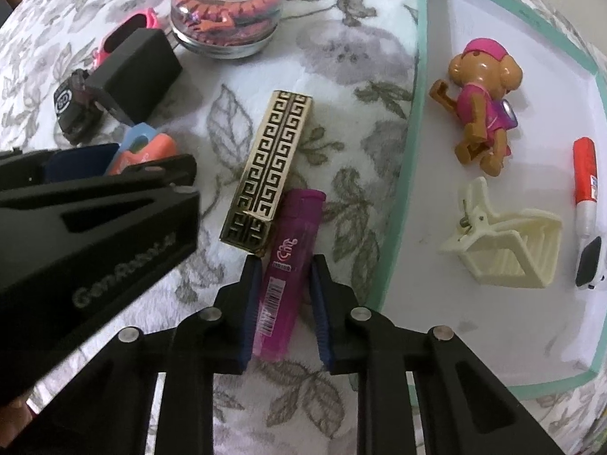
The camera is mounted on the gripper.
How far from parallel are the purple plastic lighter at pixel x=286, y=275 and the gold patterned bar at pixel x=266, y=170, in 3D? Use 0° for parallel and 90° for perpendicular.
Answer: 4°
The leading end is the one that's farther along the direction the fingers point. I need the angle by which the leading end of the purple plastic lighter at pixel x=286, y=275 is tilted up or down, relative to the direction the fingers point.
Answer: up by 62°
